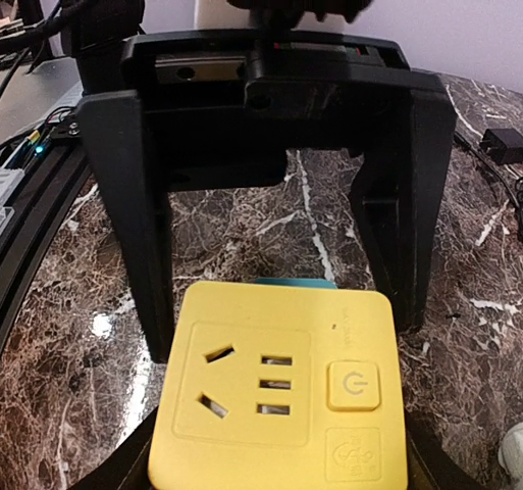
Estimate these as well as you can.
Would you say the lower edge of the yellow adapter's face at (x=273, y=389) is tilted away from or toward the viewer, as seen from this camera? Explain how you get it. Normal (right, down, forward): (0.03, -0.64, -0.77)
Result: toward
